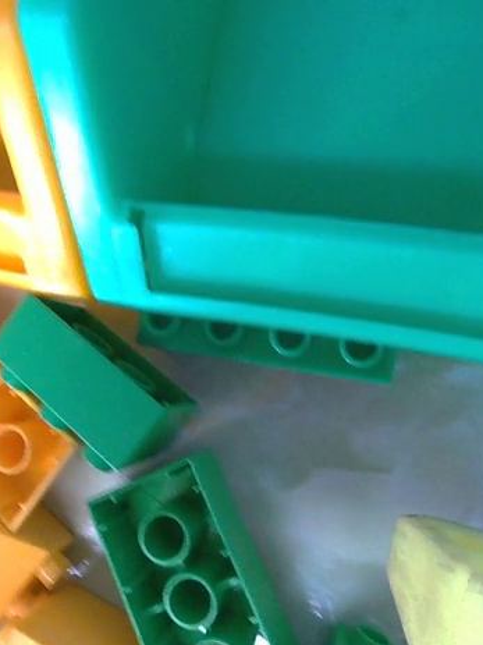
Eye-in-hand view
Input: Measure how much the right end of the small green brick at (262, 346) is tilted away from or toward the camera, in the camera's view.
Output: toward by 9 degrees
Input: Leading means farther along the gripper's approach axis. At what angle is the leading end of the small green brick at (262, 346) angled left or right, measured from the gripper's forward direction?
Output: left by 70 degrees
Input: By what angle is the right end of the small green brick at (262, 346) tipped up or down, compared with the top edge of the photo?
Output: down by 8 degrees
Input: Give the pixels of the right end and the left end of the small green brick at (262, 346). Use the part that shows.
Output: (394, 366) and (138, 328)
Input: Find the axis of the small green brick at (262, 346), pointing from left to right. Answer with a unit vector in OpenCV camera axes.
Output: (0.97, 0.13, -0.20)
